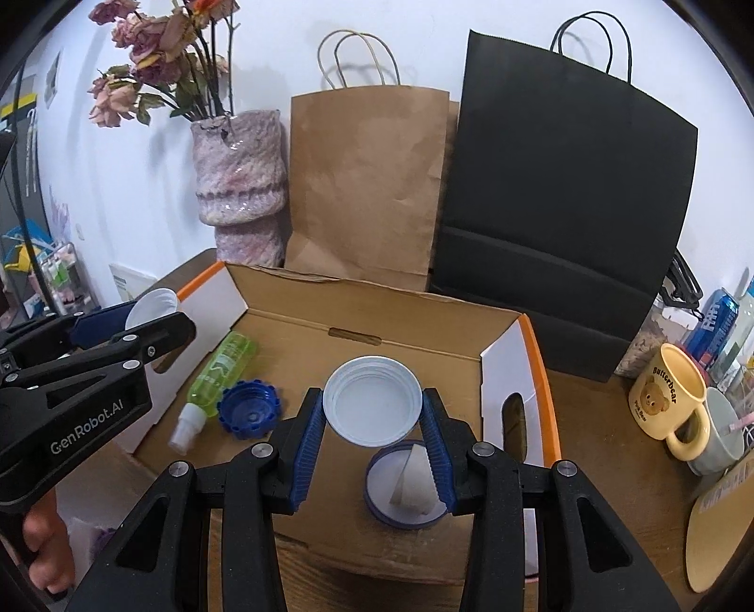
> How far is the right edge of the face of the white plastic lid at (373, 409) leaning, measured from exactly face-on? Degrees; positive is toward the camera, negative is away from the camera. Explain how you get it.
Normal (right, down, forward): x=-0.03, y=-0.69, z=-0.72
Result: 2
